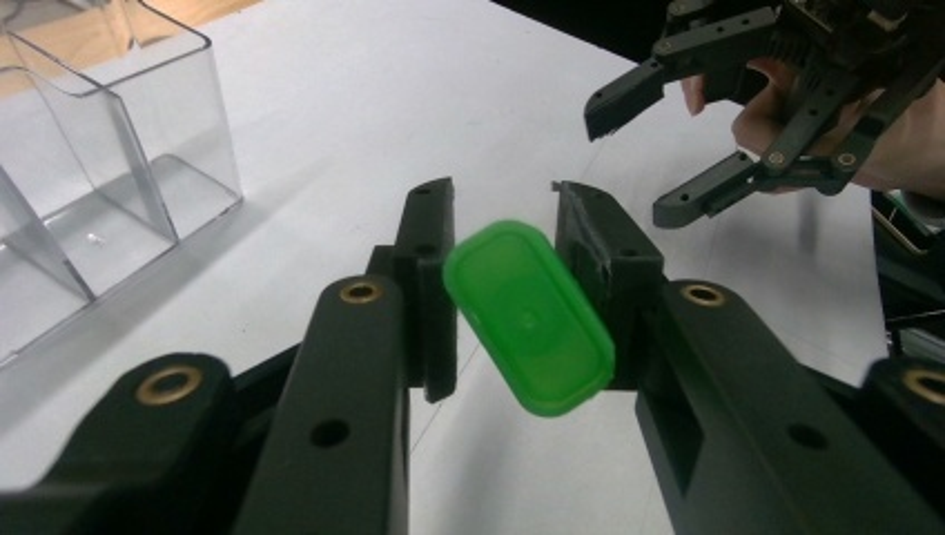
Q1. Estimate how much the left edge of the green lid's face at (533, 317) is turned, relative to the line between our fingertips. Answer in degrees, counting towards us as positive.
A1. -4

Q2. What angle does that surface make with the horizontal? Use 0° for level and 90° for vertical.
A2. 38°

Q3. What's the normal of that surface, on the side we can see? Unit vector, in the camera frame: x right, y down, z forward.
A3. x=-0.07, y=-0.09, z=-0.99

